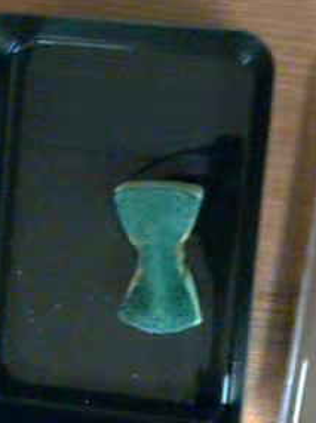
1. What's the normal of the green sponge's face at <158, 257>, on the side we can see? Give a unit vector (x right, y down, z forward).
x=-0.11, y=0.12, z=-0.99
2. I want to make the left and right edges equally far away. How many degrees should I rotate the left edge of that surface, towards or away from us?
Turn it towards us by 6 degrees.
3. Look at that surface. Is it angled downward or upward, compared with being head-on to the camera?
Downward.
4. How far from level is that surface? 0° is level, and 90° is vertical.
2 degrees.
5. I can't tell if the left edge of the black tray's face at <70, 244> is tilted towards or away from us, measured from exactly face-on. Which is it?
Away from us.
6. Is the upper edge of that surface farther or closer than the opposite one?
Closer.
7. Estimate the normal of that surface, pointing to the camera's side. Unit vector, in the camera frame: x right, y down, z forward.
x=-0.14, y=0.12, z=-0.98
